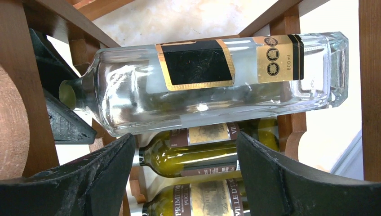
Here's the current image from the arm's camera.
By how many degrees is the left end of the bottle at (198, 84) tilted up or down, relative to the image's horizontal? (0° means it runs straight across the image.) down by 7 degrees
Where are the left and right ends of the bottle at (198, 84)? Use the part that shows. (60, 101) and (348, 67)
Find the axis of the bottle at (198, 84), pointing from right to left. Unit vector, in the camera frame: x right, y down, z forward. [-0.99, 0.13, -0.06]
